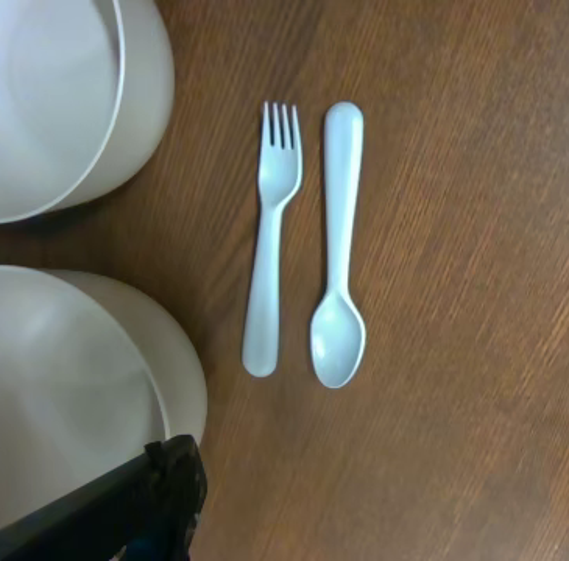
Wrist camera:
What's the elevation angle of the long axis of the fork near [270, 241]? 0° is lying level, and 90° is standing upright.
1°.
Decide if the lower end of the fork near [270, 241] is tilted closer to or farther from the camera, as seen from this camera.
Farther.
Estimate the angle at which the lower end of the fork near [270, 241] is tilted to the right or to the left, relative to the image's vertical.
Left by 7°.
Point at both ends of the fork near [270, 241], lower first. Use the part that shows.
[254, 376] and [287, 105]
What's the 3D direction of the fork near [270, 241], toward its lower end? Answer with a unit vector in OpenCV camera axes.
[-0.12, 0.97, 0.21]
